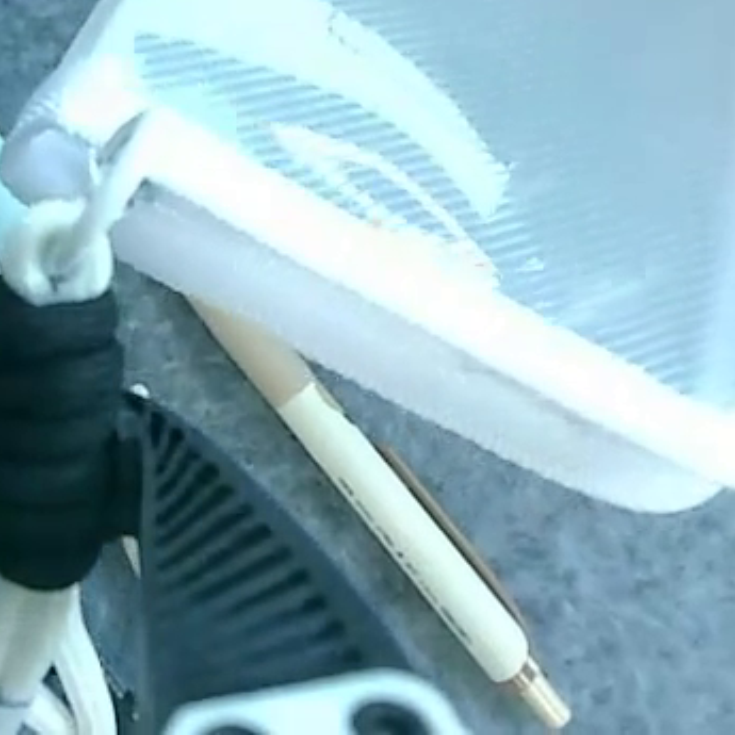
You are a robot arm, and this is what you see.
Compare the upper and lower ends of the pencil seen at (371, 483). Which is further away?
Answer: lower
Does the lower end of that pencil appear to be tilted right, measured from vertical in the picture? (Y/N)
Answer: Y
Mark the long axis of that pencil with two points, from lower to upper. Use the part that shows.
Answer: (568, 721) and (209, 287)
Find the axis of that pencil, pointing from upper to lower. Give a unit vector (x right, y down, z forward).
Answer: x=0.63, y=0.77, z=0.11
